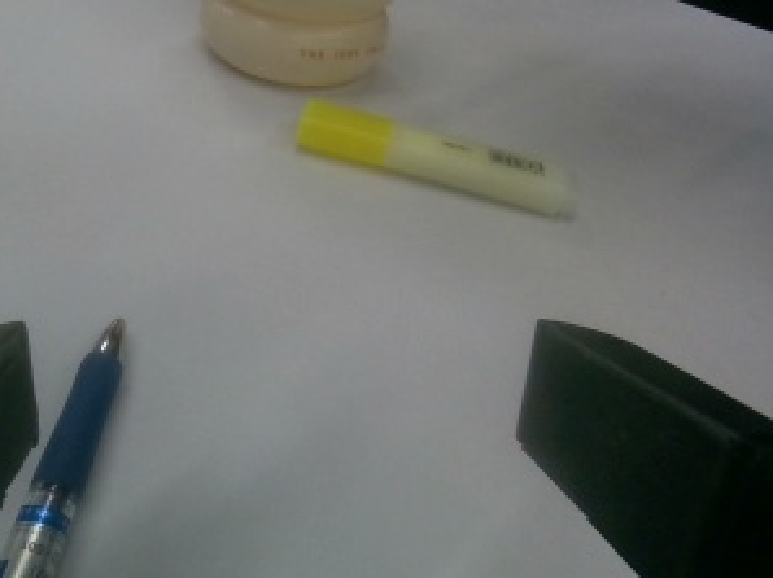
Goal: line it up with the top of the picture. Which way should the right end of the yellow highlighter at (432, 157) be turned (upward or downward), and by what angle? turn it upward by 16°
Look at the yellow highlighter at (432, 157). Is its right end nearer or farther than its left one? farther
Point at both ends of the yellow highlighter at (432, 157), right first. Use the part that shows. (579, 198) and (300, 120)
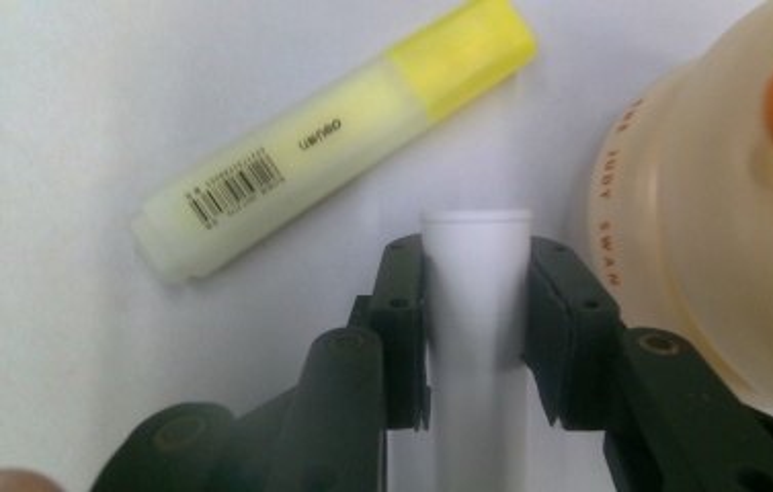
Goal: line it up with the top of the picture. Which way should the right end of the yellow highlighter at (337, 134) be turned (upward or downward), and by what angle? turn it downward by 32°
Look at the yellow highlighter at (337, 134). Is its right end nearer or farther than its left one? farther
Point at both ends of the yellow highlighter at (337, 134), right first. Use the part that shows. (523, 17) and (143, 258)
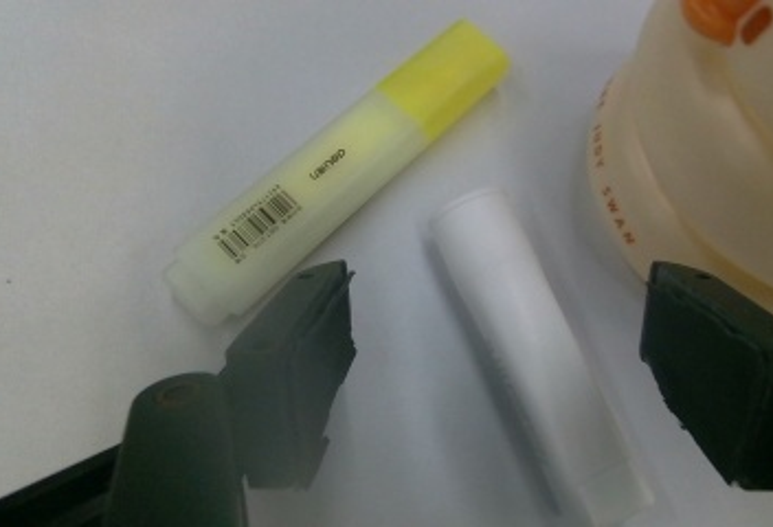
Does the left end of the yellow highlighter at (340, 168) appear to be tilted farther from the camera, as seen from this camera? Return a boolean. false
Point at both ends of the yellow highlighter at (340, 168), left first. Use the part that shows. (185, 307) and (492, 34)
